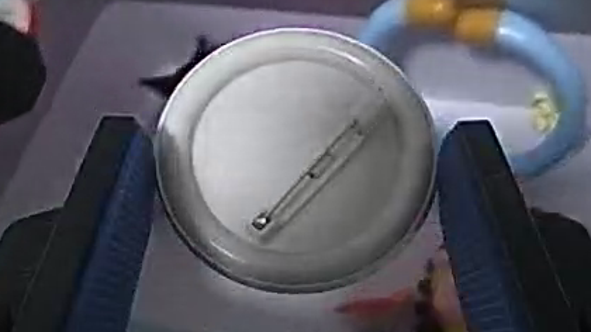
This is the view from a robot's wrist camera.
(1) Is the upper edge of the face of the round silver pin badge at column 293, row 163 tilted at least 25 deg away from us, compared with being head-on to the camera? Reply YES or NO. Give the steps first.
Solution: Normal (right, down, forward): x=0.00, y=-0.26, z=-0.97
Result: NO
